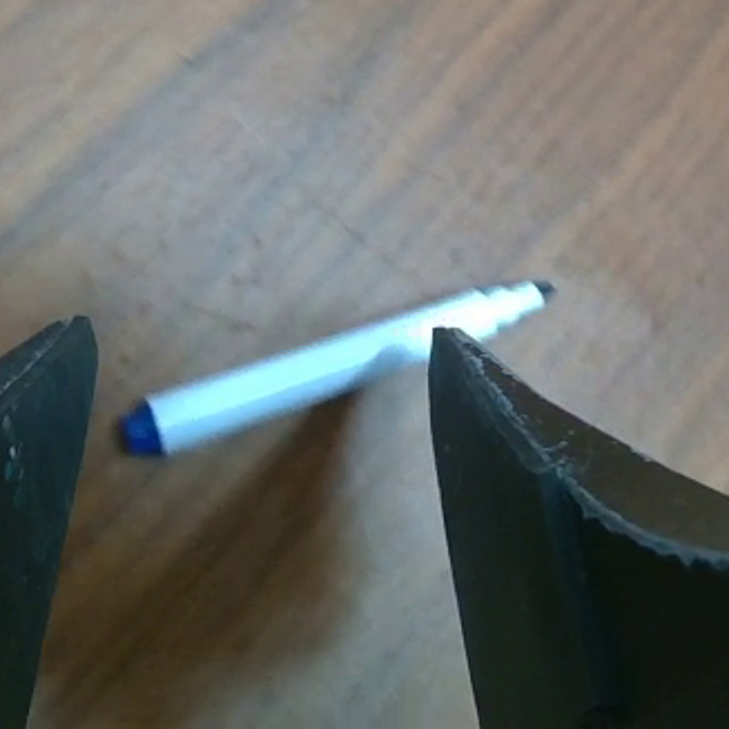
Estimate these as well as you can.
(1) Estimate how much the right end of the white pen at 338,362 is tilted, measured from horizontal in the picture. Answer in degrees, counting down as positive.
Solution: -21
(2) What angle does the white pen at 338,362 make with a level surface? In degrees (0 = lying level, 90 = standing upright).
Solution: 1°
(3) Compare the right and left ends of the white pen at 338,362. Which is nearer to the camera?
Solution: the left end
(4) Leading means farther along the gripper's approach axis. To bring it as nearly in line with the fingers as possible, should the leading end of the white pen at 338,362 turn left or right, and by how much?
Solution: turn it left by 65°
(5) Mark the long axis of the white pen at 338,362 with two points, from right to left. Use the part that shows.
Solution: 550,280 and 122,444
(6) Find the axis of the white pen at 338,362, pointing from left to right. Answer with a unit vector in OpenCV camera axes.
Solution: x=0.88, y=-0.34, z=0.33
